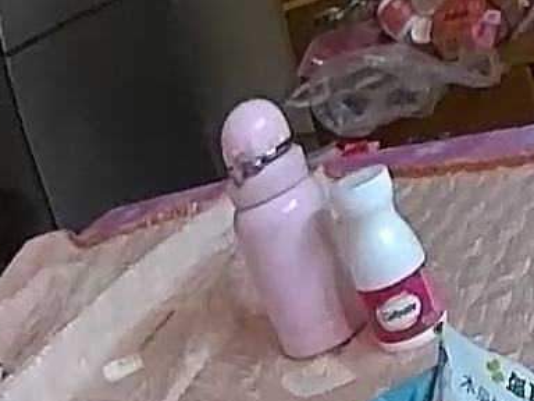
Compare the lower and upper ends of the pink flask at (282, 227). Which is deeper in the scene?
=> lower
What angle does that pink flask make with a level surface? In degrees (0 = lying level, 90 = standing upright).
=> 83 deg
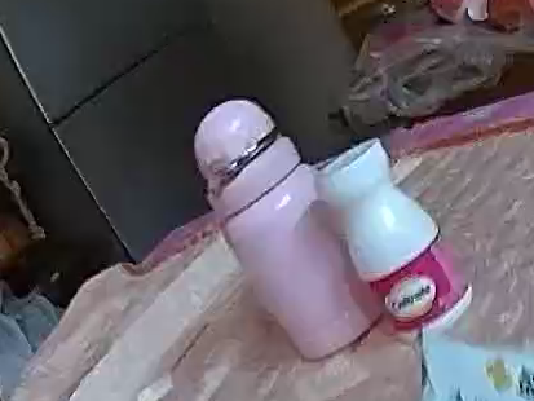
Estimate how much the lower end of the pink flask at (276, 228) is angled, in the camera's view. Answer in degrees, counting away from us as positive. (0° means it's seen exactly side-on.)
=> 8
